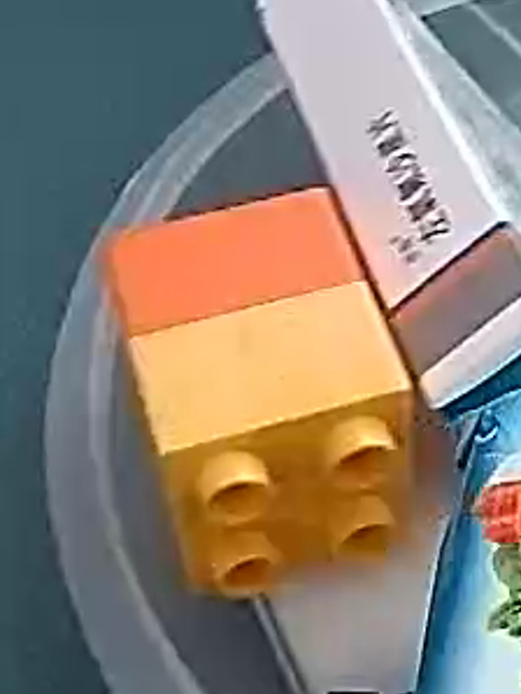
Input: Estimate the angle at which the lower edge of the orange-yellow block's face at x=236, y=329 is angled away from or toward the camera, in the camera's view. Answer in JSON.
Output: {"direction": "toward", "degrees": 41}
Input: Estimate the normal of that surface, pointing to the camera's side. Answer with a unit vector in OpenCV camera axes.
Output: x=-0.06, y=-0.65, z=-0.76
